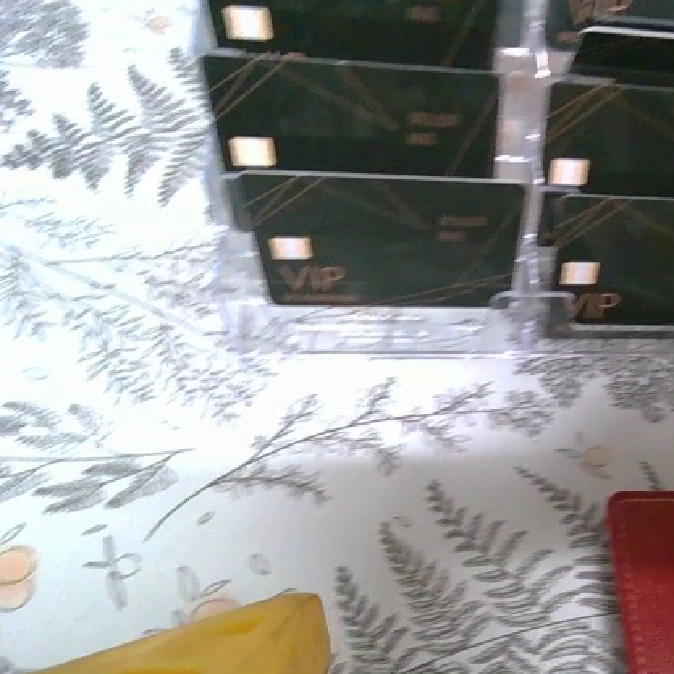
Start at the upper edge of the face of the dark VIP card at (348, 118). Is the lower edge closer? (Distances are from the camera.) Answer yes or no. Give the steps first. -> Normal (right, down, forward): [-0.09, 0.60, -0.80]
Result: no
